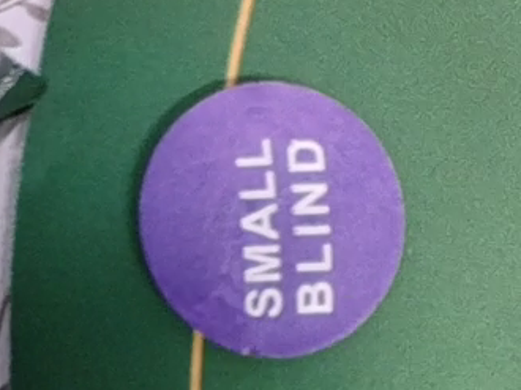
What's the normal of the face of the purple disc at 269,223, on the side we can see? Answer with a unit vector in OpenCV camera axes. [0.11, -0.05, -0.99]
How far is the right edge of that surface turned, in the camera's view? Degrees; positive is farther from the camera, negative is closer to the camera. 7
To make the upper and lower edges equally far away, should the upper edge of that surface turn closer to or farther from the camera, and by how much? 0°
